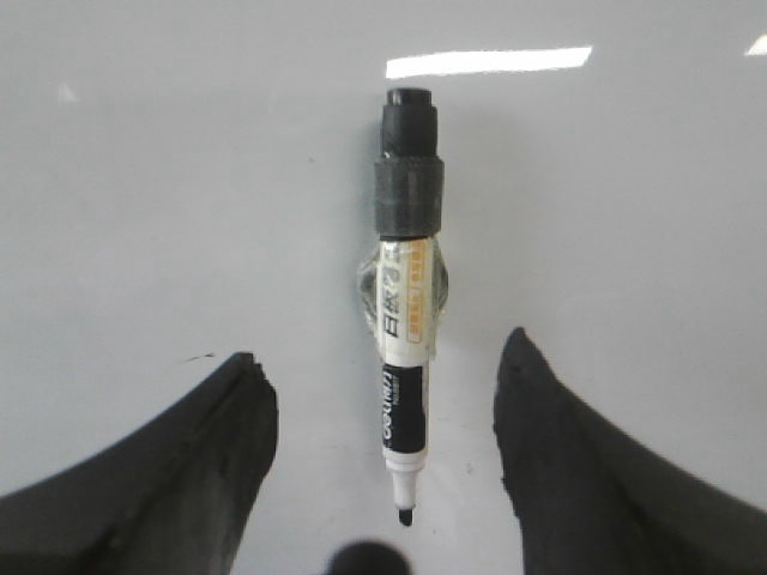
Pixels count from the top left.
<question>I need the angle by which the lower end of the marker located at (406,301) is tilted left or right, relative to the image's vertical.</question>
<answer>1 deg left.</answer>
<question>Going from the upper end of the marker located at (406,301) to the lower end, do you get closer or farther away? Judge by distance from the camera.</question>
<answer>Farther away.</answer>
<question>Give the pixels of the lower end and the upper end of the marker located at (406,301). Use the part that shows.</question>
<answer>(403,525) and (409,89)</answer>
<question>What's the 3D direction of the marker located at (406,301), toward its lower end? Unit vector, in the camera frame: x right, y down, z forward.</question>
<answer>x=-0.01, y=0.97, z=0.26</answer>
